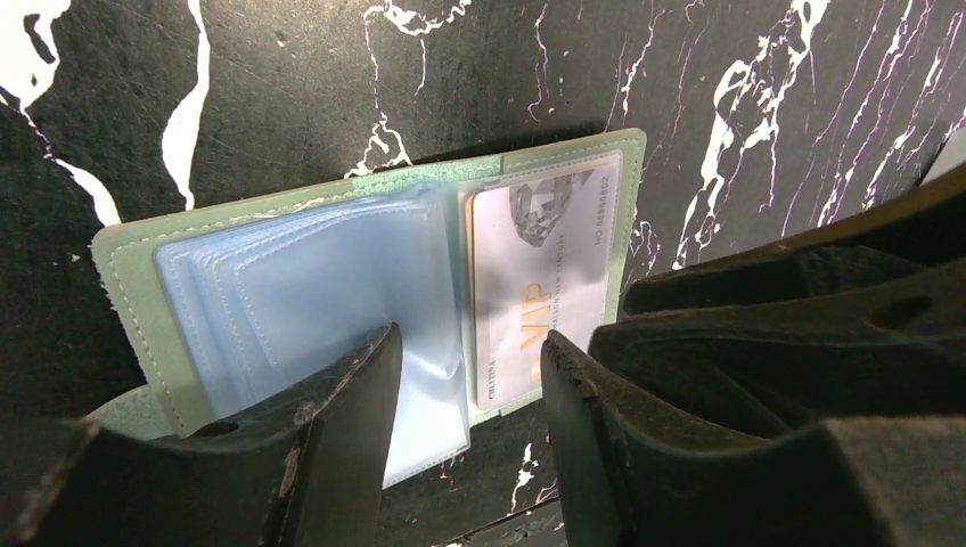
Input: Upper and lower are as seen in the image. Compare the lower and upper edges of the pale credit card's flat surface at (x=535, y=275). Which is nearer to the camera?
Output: Upper
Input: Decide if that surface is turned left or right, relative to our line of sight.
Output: Right
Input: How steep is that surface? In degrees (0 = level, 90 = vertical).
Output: 0 degrees
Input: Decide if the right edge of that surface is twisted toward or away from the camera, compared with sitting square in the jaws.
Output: Away
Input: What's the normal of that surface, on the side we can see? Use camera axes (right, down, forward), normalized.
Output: x=0.53, y=0.40, z=-0.75
